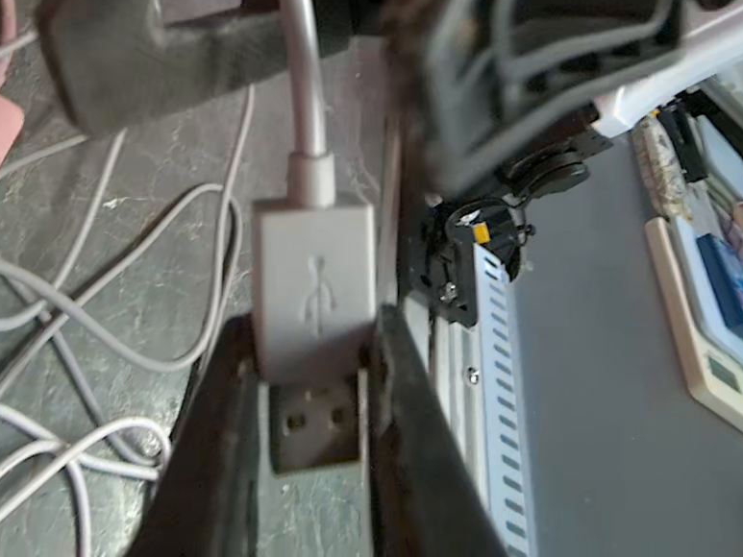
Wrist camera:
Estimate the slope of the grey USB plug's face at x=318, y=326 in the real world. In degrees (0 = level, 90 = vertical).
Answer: 46°
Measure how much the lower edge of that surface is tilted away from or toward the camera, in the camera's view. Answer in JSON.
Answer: {"direction": "away", "degrees": 20}
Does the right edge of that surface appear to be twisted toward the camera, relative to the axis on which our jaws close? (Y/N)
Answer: N
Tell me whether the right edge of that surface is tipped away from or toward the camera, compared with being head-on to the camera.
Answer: Away
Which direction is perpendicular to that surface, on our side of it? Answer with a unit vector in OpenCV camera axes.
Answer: (0.23, 0.27, -0.93)
